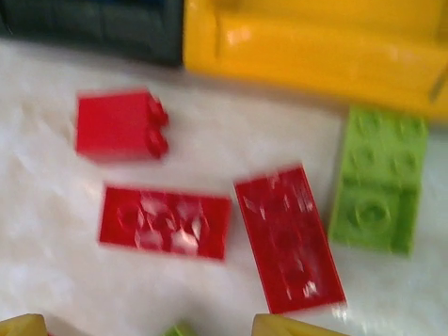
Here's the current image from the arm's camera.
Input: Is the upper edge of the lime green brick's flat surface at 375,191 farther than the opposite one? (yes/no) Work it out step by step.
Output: Normal (right, down, forward): x=-0.12, y=-0.25, z=-0.96
Result: Yes
